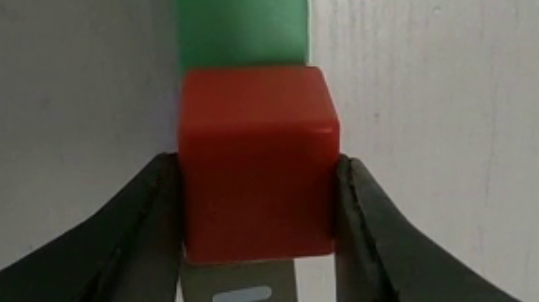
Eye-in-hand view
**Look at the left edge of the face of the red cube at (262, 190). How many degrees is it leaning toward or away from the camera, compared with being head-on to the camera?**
4 degrees toward

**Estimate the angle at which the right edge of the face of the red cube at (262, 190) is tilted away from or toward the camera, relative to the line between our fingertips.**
6 degrees away

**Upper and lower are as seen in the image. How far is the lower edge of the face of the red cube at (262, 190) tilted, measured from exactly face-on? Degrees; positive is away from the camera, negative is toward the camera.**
28

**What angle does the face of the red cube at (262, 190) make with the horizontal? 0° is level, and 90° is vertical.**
4 degrees

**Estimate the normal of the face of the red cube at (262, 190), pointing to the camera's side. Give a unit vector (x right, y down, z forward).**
(0.08, 0.41, -0.91)

